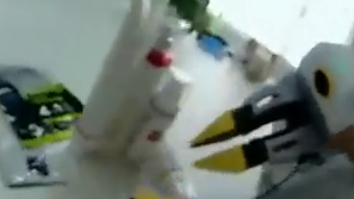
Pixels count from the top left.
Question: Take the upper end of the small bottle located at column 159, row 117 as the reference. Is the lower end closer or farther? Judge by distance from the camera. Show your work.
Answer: Ends: lower column 134, row 161; upper column 182, row 71
Axis, upper to lower (right, down, forward): (-0.44, 0.83, 0.33)
Result: Farther.

